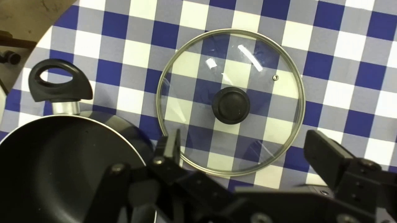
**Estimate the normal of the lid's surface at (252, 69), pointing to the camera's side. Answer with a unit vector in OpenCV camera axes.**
(-0.06, 0.08, -1.00)

